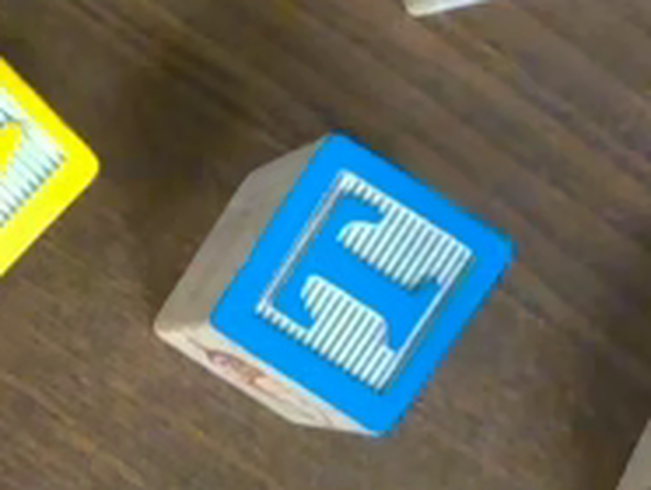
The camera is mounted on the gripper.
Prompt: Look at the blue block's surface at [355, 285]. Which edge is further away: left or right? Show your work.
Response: Normal (right, down, forward): [0.34, -0.10, -0.94]
Result: right

